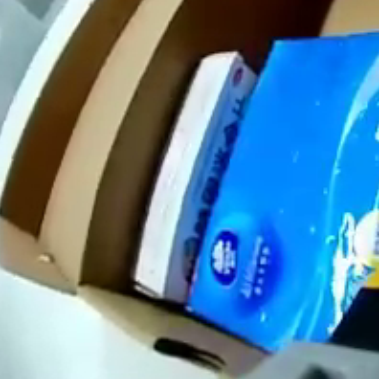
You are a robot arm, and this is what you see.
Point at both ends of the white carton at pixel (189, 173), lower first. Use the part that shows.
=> (160, 298) and (235, 52)
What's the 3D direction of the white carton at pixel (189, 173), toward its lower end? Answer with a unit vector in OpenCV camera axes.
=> x=-0.33, y=0.93, z=-0.14
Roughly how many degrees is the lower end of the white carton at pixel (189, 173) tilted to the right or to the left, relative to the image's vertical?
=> 17 degrees left
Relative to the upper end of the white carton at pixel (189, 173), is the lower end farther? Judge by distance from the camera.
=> no
